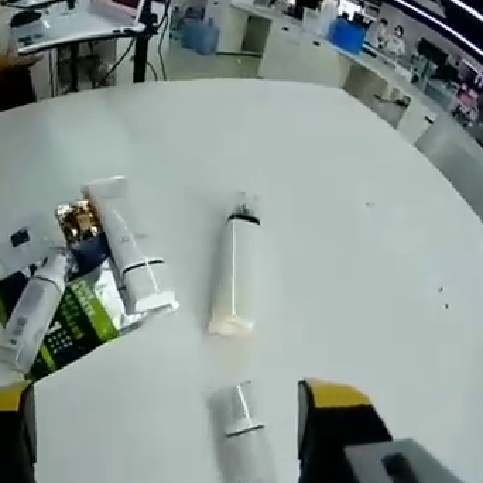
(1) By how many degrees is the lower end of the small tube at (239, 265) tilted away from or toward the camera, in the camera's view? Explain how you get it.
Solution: Ends: lower (229, 335); upper (245, 194)
Axis, upper to lower (right, down, forward): (-0.08, 0.77, -0.63)
Result: Toward by 37°
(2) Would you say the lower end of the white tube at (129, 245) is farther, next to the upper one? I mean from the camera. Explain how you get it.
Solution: Ends: lower (158, 311); upper (102, 178)
Axis, upper to lower (right, down, forward): (0.51, 0.70, -0.49)
Result: No
